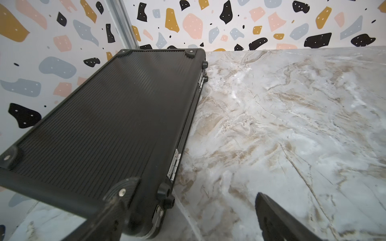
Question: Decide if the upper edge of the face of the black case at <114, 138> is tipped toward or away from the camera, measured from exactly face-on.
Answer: away

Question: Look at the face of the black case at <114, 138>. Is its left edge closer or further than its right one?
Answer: further

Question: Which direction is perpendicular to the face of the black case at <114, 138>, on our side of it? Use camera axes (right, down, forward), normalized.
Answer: x=-0.07, y=-0.65, z=-0.76

